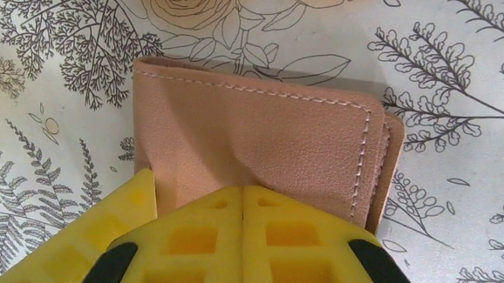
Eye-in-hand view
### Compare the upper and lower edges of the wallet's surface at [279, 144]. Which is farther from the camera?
The lower edge

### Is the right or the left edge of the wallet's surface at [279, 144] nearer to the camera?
The right edge

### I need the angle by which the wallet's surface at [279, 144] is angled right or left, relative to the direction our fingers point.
21 degrees left

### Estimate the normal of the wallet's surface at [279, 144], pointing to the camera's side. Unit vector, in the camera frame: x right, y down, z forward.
(-0.32, 0.35, -0.88)

